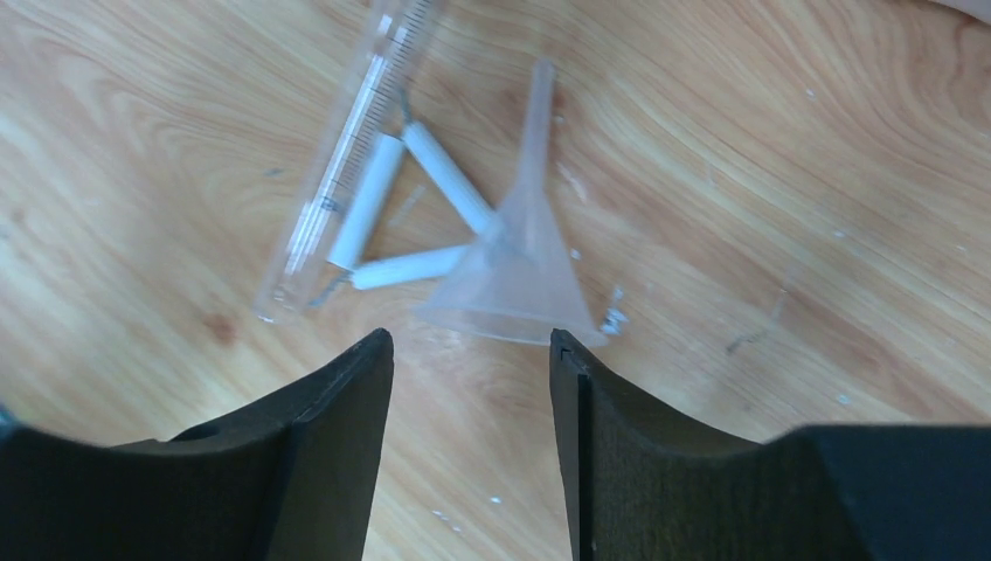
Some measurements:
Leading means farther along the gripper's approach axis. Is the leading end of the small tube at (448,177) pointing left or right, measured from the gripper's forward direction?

Left

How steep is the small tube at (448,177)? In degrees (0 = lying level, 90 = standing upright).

0 degrees

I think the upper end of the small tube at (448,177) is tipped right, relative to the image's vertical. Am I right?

No

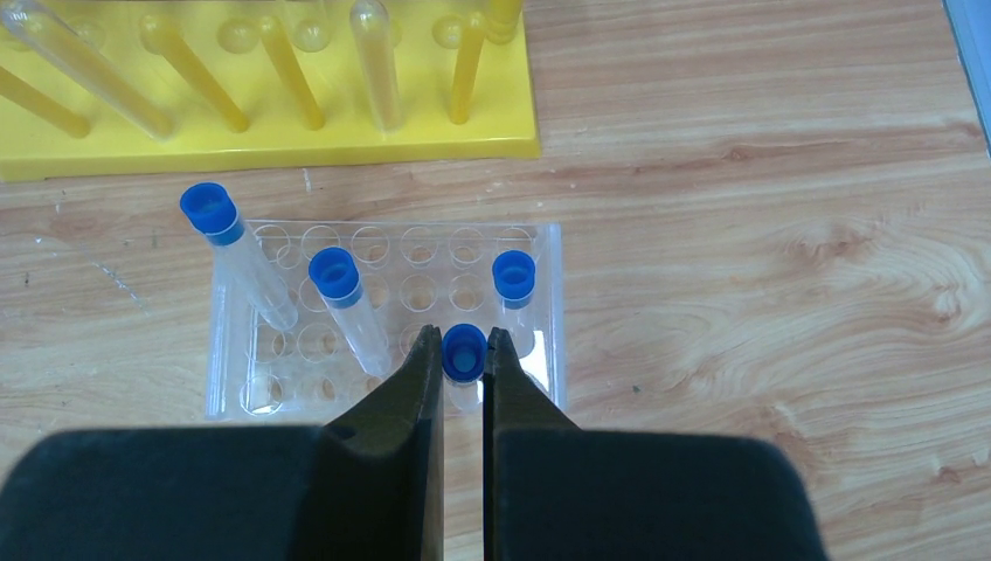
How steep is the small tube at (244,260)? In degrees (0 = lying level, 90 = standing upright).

71 degrees

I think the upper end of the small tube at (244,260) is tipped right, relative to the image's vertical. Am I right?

No

